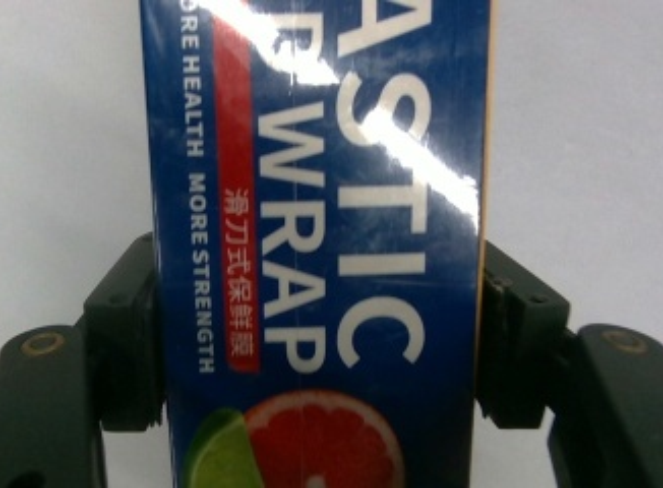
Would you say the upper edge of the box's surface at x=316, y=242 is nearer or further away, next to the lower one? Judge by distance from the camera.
nearer
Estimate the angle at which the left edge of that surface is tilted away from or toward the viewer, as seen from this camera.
5° toward
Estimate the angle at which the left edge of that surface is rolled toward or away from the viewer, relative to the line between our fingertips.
1° toward
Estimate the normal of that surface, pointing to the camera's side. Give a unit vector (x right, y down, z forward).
(0.13, 0.15, -0.98)
